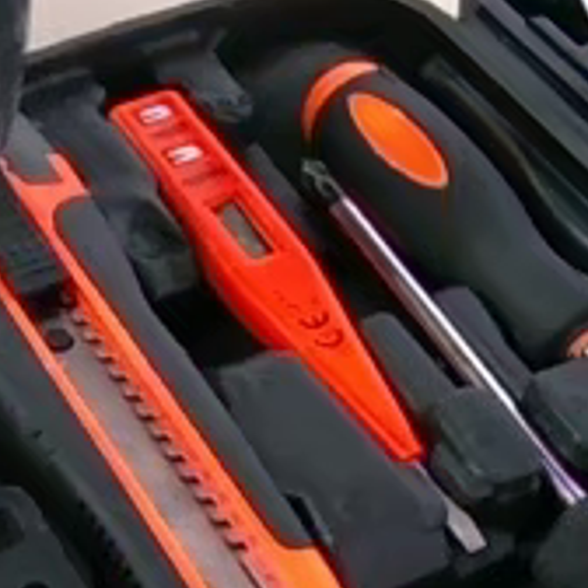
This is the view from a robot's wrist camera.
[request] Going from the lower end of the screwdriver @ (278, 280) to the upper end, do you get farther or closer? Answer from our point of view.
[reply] Farther
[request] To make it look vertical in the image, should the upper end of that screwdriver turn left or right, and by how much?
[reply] Turn it right by 37°
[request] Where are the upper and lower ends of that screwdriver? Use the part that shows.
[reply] (136, 91) and (417, 467)
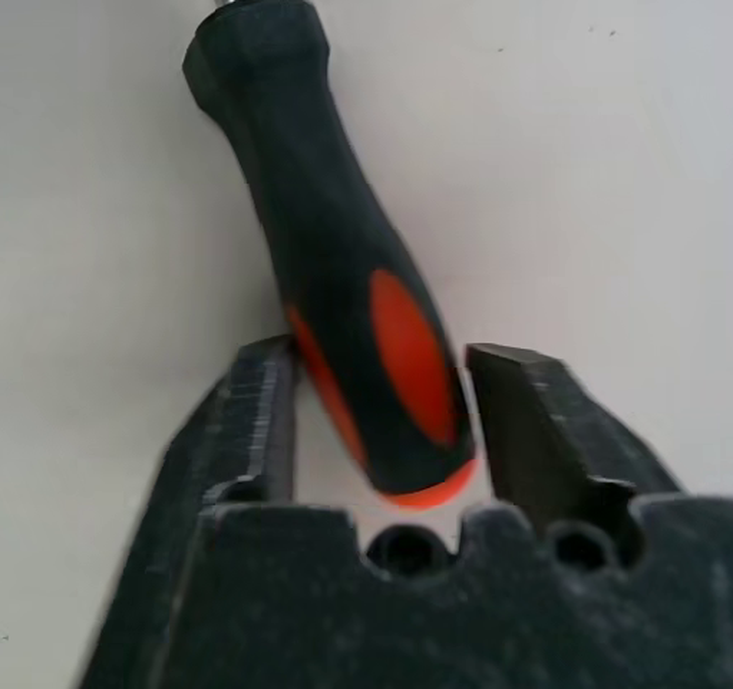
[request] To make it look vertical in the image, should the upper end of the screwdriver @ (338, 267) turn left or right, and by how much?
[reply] Turn it right by 23°
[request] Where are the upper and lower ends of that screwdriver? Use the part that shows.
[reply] (227, 0) and (437, 505)
